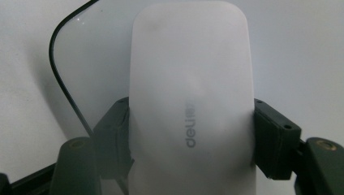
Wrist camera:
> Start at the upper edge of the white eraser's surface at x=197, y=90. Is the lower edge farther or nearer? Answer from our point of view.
nearer
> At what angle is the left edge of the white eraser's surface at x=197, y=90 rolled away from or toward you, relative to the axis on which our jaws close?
2° toward me
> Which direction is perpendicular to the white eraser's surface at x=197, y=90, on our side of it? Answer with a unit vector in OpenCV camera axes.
x=0.04, y=-0.17, z=-0.99
